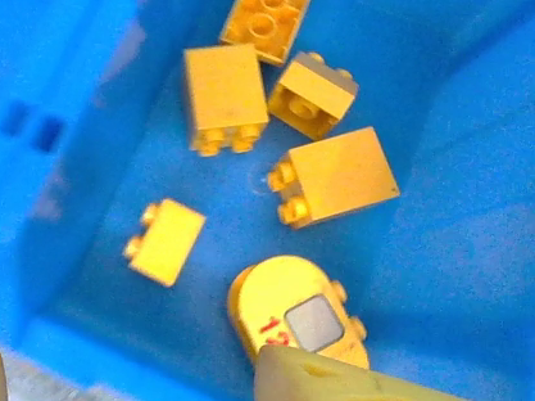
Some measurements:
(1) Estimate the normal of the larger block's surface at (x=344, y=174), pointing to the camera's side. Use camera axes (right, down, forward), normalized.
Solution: x=0.22, y=-0.18, z=-0.96
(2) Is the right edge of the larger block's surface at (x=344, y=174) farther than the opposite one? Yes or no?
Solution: Yes.
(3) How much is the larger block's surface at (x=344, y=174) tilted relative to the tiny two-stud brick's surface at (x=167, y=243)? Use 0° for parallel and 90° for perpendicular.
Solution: 1 deg.
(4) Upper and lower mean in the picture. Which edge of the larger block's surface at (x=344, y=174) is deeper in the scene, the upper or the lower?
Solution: Upper.
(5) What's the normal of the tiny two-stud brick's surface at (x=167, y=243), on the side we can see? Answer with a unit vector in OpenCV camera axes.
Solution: x=0.23, y=-0.19, z=-0.95
